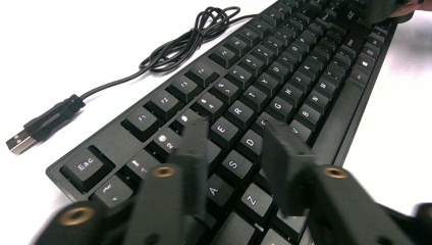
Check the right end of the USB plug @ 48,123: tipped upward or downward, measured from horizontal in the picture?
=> Up
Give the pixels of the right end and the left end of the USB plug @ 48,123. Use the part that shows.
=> 79,99 and 10,150
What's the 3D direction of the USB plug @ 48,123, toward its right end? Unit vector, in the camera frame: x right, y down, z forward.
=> x=0.57, y=-0.69, z=0.45
